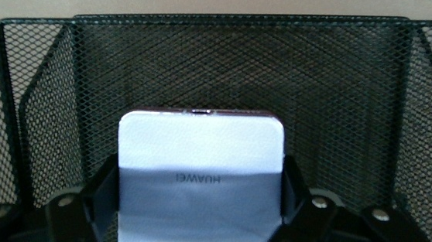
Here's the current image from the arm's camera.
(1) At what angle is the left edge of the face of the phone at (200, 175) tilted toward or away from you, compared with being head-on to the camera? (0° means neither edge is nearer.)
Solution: away from me by 4 degrees
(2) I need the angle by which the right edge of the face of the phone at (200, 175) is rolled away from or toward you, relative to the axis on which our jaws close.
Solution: 0 degrees
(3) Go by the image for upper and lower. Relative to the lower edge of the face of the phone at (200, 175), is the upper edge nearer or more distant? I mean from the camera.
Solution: nearer
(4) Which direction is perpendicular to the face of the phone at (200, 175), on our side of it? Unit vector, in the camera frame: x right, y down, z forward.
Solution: [-0.02, 0.25, -0.97]
